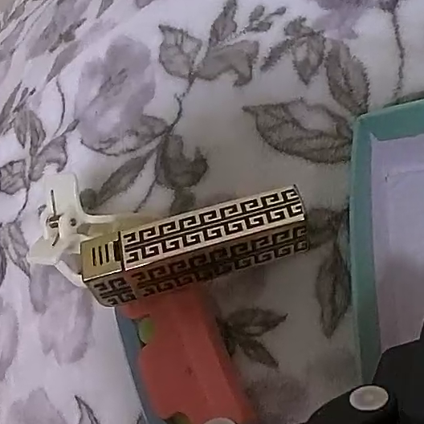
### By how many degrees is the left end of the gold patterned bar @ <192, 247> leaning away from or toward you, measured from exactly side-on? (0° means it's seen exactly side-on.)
Away from me by 4 degrees

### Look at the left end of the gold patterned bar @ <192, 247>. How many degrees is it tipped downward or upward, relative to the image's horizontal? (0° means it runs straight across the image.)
Downward by 16 degrees

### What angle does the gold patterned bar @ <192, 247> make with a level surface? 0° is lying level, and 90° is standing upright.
25 degrees

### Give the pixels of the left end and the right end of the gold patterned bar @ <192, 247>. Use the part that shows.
<82, 279> and <306, 215>

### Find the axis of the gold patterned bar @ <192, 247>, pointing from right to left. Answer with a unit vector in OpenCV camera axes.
x=-0.97, y=0.25, z=0.00

